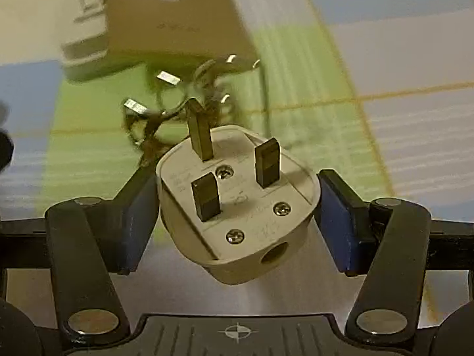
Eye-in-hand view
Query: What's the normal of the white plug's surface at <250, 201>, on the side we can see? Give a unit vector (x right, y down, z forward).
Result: x=-0.05, y=-0.52, z=-0.85
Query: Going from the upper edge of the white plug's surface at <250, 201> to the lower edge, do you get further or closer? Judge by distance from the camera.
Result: closer
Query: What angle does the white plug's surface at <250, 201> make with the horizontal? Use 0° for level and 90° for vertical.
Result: 5°
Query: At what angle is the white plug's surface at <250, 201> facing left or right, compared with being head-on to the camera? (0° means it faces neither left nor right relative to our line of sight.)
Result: 2° left
